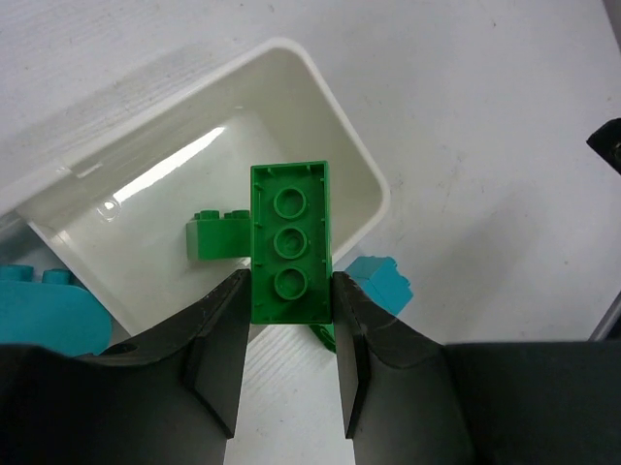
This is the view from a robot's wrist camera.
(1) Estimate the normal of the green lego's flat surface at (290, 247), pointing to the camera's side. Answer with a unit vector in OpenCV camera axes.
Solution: (-0.13, -0.15, -0.98)
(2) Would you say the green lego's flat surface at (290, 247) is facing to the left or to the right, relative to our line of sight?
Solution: Left.
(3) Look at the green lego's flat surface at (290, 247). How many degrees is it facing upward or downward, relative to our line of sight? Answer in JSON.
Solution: {"direction": "up", "degrees": 6}
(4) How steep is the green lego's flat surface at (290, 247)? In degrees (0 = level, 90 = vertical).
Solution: 34 degrees.
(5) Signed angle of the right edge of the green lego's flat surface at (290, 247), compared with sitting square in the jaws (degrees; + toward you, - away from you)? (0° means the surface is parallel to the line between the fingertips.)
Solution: 7
